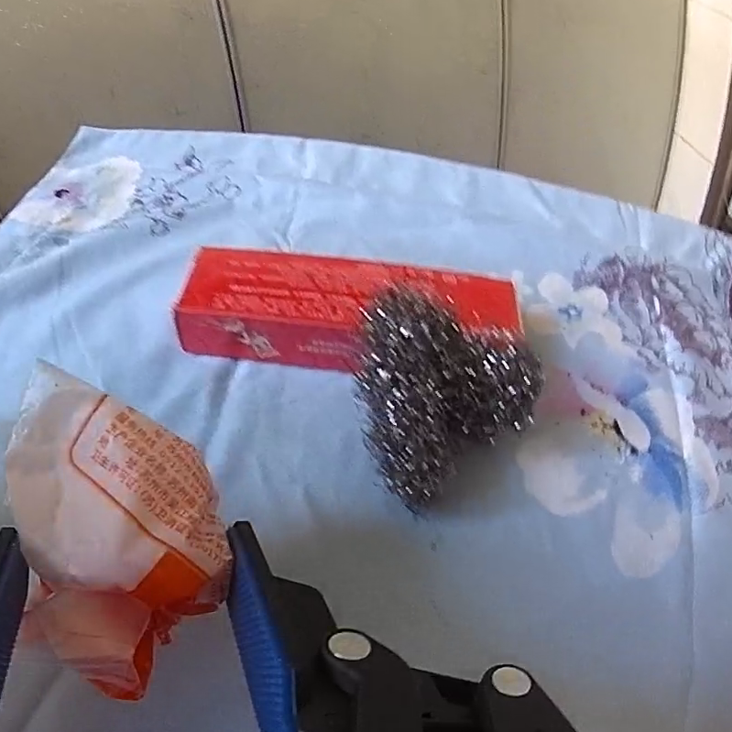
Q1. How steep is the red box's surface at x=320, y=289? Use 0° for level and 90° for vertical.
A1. 3°.

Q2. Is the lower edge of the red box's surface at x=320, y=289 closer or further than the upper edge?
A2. Closer.

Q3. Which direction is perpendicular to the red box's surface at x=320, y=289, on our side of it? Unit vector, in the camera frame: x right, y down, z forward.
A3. (0.09, -0.65, -0.76)

